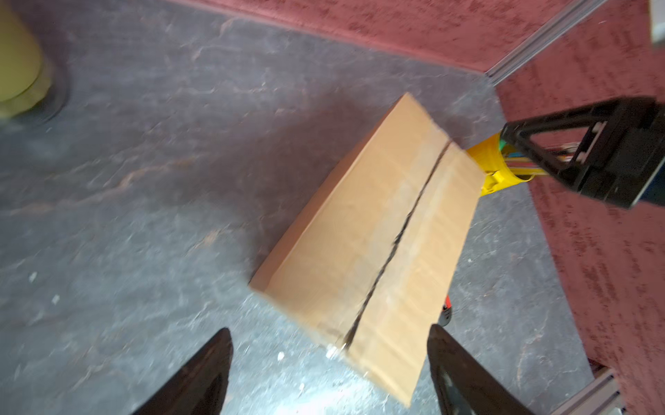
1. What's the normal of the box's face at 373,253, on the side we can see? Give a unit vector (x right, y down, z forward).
(0.37, -0.27, -0.89)
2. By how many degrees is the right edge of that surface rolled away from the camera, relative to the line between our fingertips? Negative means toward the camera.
21
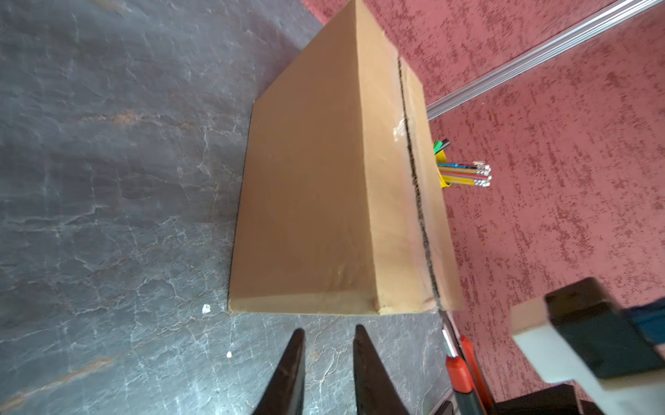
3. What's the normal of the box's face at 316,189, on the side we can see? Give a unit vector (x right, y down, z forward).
(-0.69, -0.25, -0.68)
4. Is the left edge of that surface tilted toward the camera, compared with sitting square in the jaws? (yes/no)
No
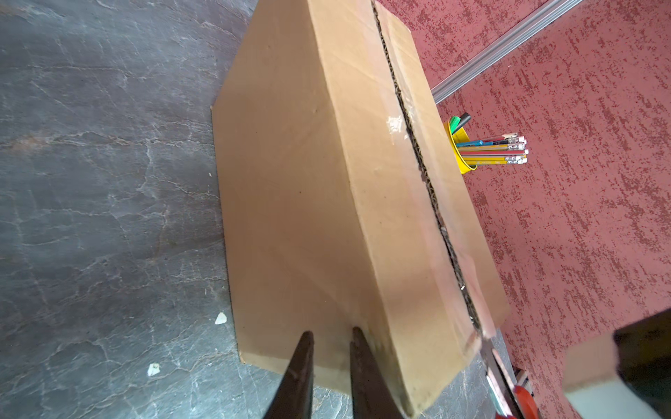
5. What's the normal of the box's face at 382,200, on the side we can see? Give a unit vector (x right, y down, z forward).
(0.61, -0.32, -0.72)
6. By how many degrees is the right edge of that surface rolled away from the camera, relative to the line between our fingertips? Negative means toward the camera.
37
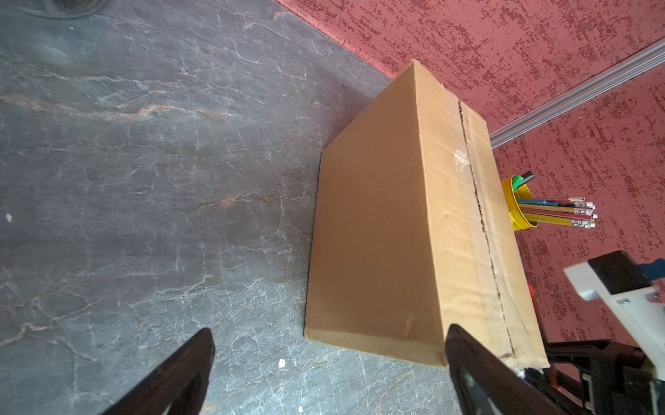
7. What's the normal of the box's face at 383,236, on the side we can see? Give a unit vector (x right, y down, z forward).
(-0.83, -0.29, -0.48)
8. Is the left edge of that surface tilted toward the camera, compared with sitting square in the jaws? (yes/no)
No
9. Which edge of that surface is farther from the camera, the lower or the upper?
The upper edge
